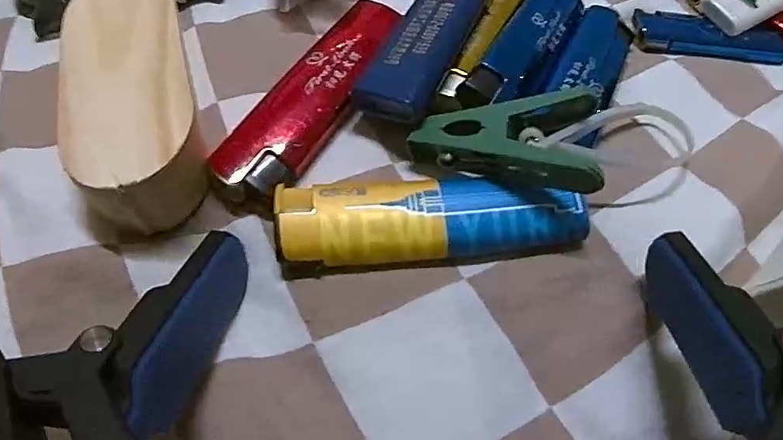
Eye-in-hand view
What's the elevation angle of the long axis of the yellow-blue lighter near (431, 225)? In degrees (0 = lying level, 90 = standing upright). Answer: 2°
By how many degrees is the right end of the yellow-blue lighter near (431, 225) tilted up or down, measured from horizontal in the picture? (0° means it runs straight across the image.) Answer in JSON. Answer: {"direction": "up", "degrees": 2}
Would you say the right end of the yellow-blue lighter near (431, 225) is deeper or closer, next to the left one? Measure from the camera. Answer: deeper
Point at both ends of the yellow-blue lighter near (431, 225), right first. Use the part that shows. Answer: (590, 216) and (273, 225)
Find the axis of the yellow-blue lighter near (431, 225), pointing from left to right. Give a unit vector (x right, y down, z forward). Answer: x=1.00, y=-0.02, z=0.08
